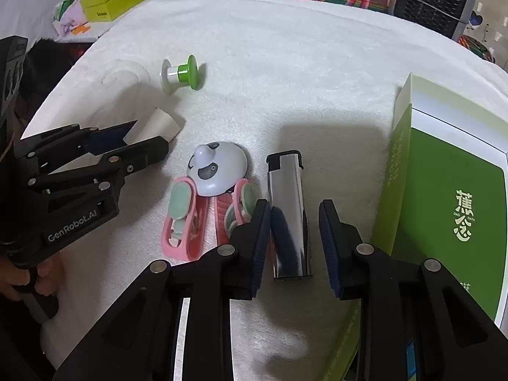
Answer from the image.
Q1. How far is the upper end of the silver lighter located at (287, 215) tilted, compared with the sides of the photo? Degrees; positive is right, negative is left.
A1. -5

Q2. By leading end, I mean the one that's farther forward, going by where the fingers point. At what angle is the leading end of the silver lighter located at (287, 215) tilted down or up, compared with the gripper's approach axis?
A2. 46 deg up

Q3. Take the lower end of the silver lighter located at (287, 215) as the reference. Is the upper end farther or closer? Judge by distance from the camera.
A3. farther

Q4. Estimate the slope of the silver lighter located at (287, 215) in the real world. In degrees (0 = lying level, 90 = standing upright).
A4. 1 deg

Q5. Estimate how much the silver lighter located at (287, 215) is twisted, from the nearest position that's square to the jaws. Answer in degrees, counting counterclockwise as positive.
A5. 7

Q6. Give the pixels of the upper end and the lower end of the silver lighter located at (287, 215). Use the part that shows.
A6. (282, 151) and (293, 278)

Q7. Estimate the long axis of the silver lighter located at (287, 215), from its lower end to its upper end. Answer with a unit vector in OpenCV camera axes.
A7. (-0.02, -0.94, 0.33)

